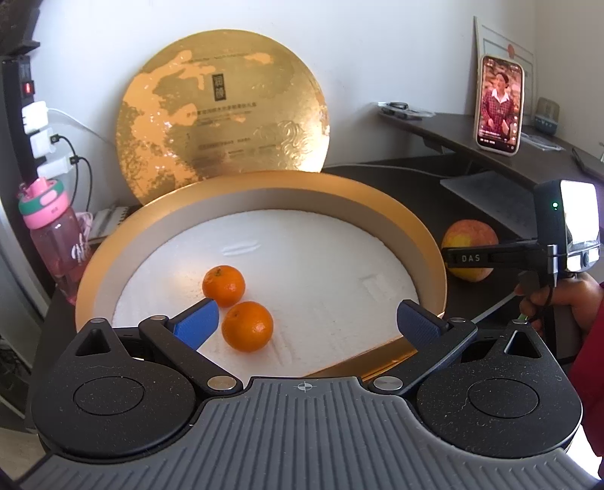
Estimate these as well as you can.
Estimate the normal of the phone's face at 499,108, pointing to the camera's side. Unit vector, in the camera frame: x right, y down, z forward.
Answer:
[-0.36, 0.38, -0.85]
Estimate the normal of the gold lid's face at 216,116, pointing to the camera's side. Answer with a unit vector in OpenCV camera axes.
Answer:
[0.33, 0.20, -0.92]
